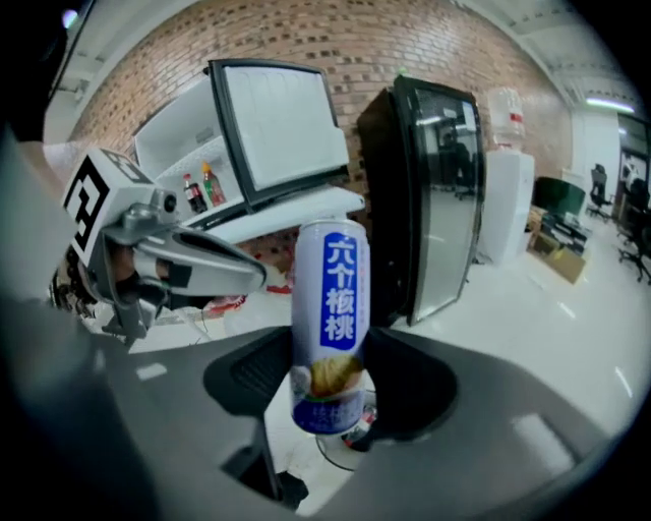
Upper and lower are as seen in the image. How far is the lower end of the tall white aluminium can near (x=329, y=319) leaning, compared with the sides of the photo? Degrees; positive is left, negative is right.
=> 6
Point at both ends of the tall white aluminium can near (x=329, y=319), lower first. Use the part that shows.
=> (x=316, y=433) and (x=339, y=219)
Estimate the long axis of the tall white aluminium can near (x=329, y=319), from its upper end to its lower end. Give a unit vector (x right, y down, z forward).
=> [-0.10, 0.98, -0.17]
